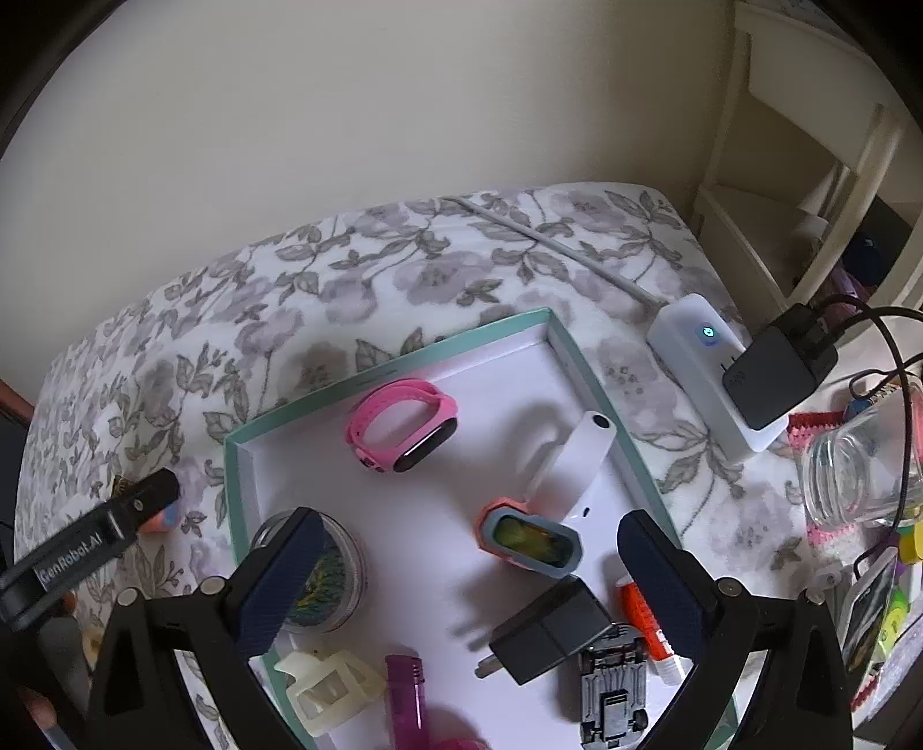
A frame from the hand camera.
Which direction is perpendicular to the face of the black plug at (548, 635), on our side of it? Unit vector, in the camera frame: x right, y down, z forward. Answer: x=-0.15, y=-0.44, z=-0.89
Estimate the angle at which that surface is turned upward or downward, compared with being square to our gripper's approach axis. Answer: Up by 36°
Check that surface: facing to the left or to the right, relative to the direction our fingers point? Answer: Left
